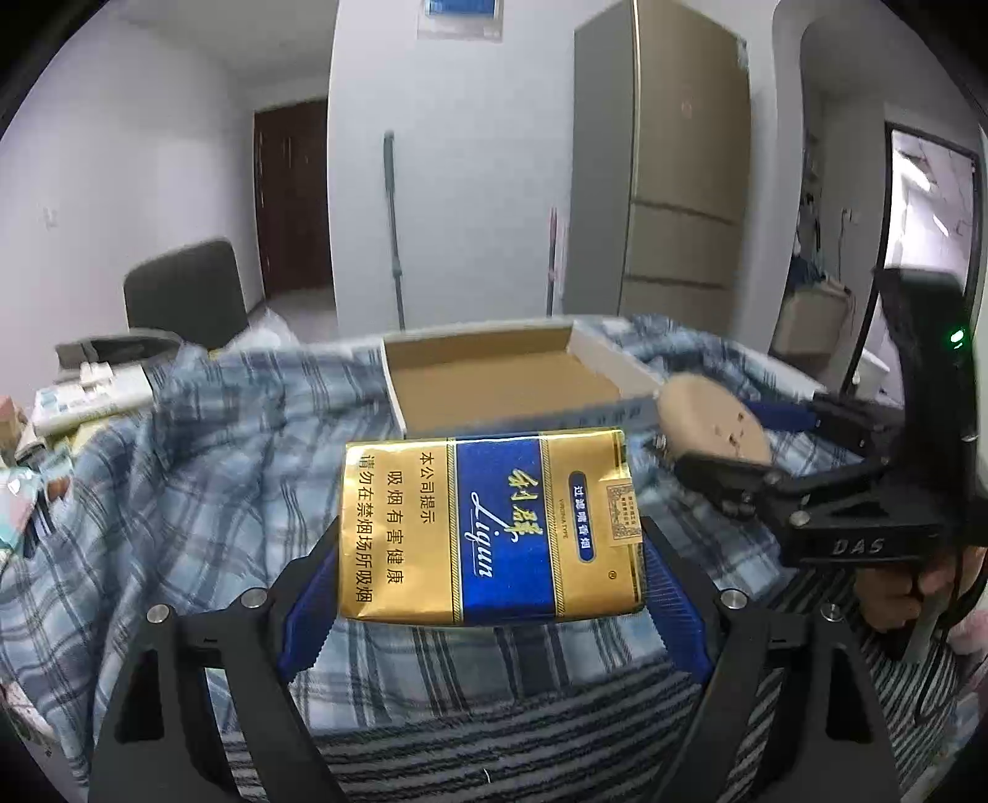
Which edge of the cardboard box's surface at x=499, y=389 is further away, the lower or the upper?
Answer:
the upper edge
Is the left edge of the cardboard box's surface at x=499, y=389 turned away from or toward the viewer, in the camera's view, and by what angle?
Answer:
6 degrees toward the viewer
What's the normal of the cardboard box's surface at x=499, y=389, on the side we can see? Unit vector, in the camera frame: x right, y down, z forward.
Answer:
x=0.04, y=-0.86, z=-0.51
